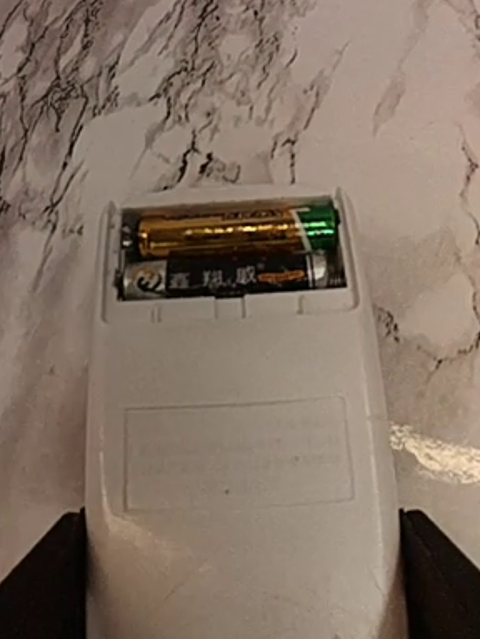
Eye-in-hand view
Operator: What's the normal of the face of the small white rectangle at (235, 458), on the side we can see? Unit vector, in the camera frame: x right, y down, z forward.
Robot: (-0.06, -0.43, -0.90)
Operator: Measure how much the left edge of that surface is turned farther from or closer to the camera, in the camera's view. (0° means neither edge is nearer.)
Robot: 4° farther from the camera
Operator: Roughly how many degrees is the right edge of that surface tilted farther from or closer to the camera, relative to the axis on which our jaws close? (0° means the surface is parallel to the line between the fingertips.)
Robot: 2° closer to the camera
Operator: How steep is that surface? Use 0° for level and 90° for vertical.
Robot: 13°
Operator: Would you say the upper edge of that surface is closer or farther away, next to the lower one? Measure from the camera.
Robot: farther away
